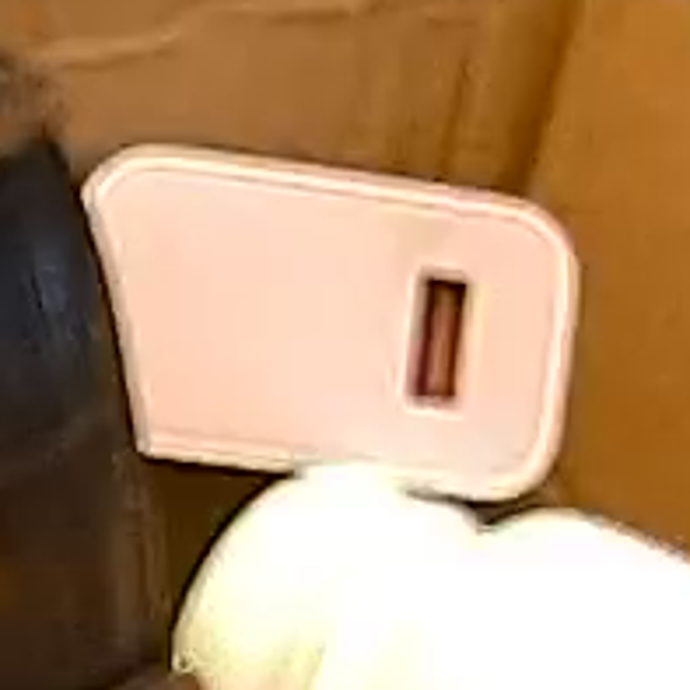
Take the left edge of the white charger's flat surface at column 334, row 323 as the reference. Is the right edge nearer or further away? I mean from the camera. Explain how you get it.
Normal (right, down, forward): (0.15, -0.03, -0.99)
Result: further away
